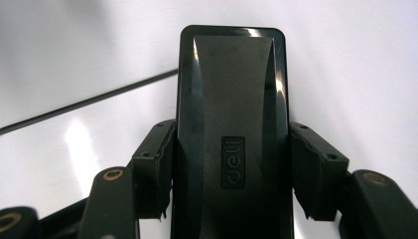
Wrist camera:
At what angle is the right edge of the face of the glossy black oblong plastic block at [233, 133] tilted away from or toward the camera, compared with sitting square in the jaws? 1 degree toward the camera
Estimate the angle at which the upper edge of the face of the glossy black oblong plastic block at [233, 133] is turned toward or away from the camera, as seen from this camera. 10 degrees away from the camera
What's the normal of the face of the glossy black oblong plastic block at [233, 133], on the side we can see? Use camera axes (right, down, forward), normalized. [0.00, -0.23, -0.97]
